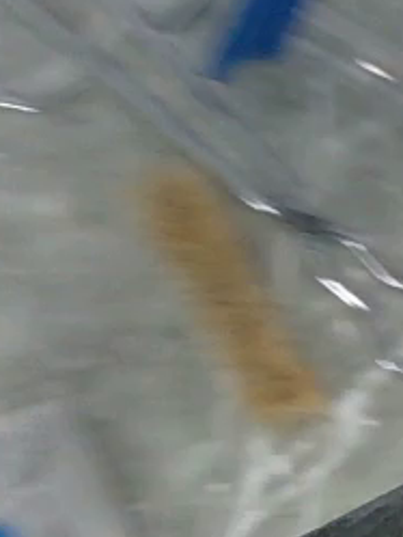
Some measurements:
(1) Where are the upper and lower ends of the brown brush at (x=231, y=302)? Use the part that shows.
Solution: (x=164, y=170) and (x=294, y=425)
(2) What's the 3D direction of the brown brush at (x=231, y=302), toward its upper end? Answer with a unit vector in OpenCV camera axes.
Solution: (-0.40, -0.92, 0.07)
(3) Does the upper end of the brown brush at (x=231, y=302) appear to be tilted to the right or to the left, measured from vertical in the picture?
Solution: Left.
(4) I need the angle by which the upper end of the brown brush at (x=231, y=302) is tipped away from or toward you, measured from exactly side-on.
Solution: 2° away.
